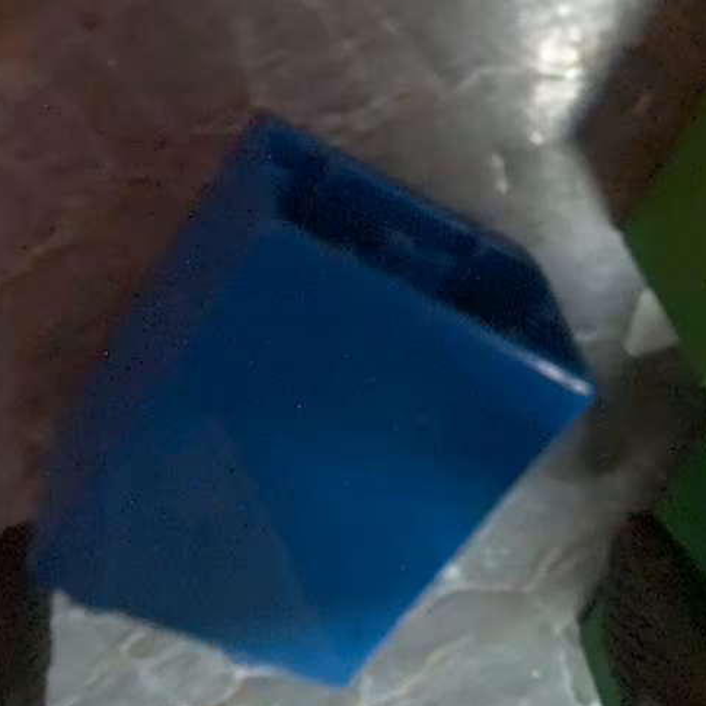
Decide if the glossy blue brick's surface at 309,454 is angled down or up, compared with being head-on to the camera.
Down
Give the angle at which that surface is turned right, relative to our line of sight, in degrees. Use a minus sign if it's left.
7
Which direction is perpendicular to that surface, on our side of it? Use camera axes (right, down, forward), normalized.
(0.12, 0.65, -0.75)
